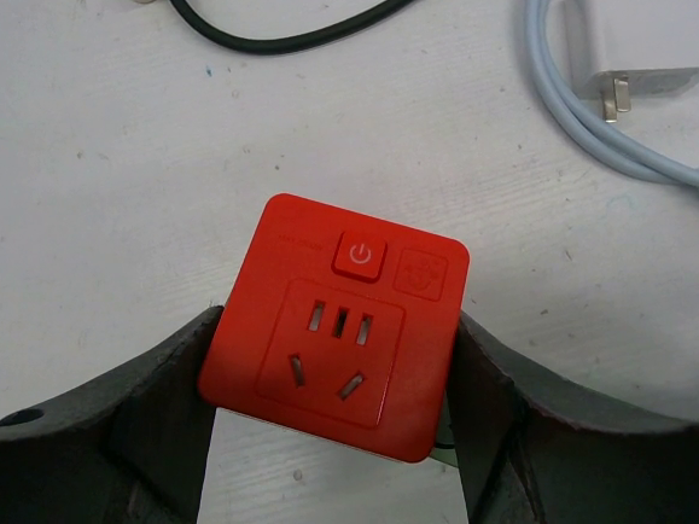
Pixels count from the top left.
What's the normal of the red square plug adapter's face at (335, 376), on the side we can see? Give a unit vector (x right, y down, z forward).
[0.01, -0.28, -0.96]
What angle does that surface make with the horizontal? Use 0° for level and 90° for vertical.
11°.
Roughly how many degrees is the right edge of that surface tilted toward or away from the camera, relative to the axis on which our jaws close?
1° away from the camera.
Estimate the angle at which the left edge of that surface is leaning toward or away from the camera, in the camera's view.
1° away from the camera.
